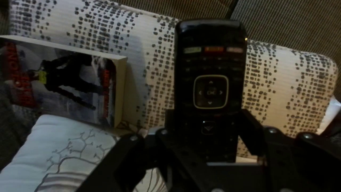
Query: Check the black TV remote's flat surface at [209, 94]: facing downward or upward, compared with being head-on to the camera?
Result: downward
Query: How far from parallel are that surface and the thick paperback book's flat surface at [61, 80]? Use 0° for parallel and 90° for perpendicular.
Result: 14°
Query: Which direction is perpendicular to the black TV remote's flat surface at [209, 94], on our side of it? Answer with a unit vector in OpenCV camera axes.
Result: [0.05, 0.25, -0.97]
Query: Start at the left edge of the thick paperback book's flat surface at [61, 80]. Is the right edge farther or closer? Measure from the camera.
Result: closer
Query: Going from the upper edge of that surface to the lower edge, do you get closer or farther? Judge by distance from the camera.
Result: farther
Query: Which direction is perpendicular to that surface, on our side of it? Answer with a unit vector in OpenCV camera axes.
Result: [-0.14, 0.38, -0.91]
